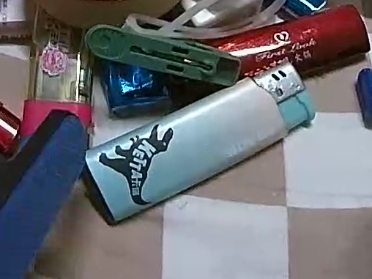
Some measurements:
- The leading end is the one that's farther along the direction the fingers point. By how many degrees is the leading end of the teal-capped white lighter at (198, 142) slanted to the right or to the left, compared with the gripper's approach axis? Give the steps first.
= Ends: right (305, 85); left (89, 194)
Axis, left to right (right, down, forward): x=0.87, y=-0.45, z=0.22
Fingers: x=0.14, y=-0.57, z=0.81
Result: 56° to the right
